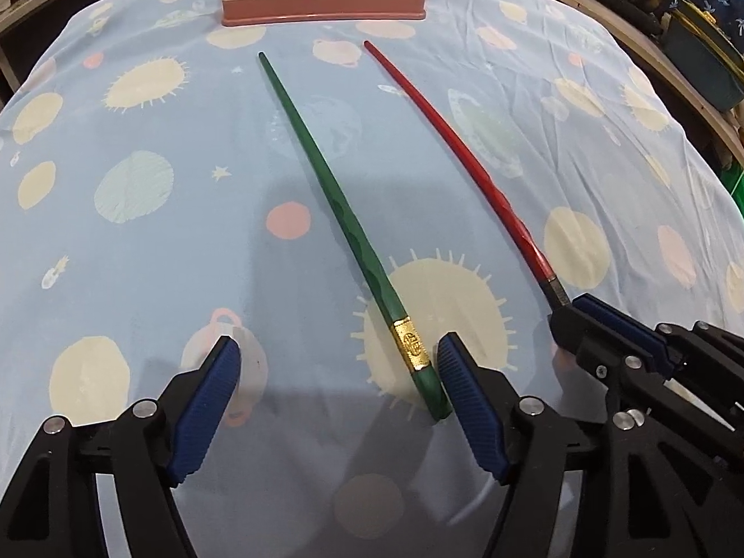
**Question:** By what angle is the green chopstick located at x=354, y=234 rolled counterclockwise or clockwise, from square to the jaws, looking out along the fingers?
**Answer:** counterclockwise by 30°

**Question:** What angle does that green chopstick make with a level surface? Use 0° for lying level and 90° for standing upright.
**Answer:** 1°

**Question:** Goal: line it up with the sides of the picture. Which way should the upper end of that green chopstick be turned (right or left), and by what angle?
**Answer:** turn it right by 27°

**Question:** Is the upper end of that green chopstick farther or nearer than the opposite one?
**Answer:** farther

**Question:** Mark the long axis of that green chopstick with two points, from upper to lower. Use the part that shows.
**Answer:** x=260, y=52 and x=444, y=418

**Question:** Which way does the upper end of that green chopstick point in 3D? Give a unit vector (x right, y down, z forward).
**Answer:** x=-0.42, y=-0.85, z=0.33

